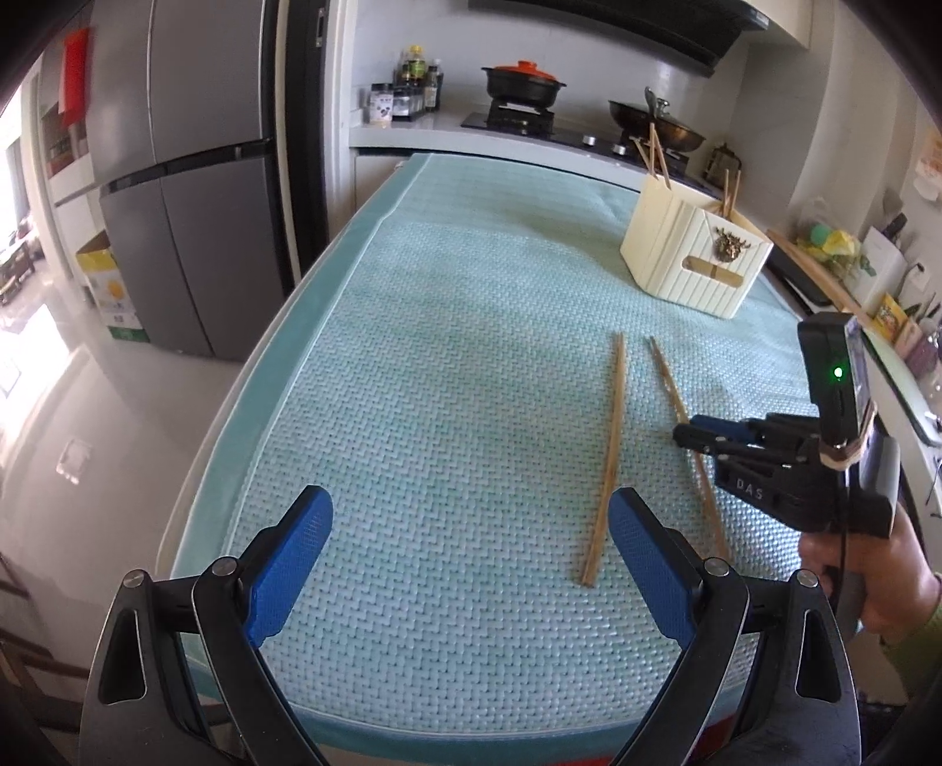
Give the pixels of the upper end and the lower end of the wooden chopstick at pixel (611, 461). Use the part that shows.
(622, 333) and (587, 586)

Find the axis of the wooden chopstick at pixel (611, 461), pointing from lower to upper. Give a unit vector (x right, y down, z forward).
x=0.34, y=-0.67, z=0.66

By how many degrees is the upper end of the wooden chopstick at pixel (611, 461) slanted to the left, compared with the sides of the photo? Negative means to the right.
-8

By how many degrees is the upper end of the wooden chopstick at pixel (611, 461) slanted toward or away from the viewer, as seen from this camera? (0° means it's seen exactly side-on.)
Away by 41°.

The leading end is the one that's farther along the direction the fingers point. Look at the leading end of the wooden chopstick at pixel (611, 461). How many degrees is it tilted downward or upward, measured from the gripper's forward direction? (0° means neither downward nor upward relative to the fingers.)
Up by 31°.

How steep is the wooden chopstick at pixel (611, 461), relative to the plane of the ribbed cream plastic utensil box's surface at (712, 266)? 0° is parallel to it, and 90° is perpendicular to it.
76°.

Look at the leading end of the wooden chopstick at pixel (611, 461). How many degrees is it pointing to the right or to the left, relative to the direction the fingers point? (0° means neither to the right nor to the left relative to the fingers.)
Right by 24°.

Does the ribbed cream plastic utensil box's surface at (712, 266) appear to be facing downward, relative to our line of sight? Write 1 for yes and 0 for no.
1

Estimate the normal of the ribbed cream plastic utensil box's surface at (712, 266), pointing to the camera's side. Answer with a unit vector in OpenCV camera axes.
x=-0.10, y=0.73, z=-0.68

